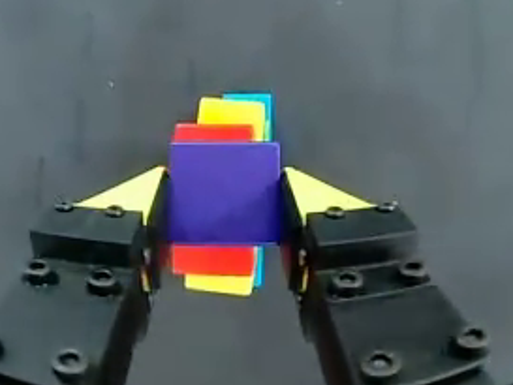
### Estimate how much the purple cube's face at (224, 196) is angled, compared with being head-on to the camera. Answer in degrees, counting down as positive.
2

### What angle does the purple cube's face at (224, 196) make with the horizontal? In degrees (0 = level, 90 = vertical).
5°

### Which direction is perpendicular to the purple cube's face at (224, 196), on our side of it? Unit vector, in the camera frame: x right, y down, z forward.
(0.06, 0.03, -1.00)

